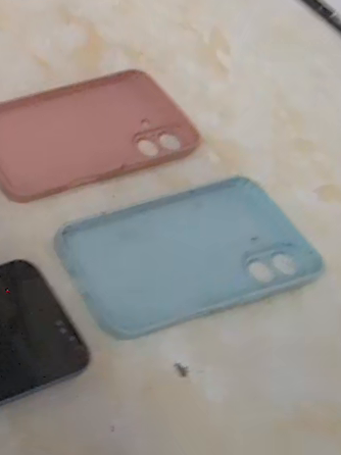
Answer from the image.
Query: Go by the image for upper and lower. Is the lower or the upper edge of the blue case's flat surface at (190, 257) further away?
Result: The upper edge.
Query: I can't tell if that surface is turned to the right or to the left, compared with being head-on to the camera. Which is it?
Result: To the right.
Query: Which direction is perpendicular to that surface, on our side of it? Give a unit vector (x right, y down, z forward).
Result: [0.42, -0.51, -0.75]
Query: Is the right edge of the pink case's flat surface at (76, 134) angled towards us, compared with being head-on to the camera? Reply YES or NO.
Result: NO
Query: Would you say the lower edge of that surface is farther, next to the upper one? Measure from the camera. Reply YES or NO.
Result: NO
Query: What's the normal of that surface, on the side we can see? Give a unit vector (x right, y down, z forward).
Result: [0.42, -0.51, -0.75]
